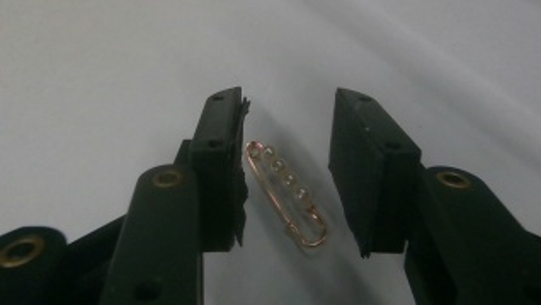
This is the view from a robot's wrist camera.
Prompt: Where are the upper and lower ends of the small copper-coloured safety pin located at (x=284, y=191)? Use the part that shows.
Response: (x=252, y=140) and (x=319, y=246)

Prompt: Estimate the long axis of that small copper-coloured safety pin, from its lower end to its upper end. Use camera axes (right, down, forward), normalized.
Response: x=-0.52, y=-0.80, z=0.31

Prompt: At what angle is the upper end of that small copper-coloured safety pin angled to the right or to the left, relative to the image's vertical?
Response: to the left by 33 degrees

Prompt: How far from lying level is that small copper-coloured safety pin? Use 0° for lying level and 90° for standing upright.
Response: 0 degrees

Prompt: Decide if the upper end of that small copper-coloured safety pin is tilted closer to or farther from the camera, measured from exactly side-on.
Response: farther from the camera

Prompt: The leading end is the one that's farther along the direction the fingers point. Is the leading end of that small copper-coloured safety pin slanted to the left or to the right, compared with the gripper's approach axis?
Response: to the left

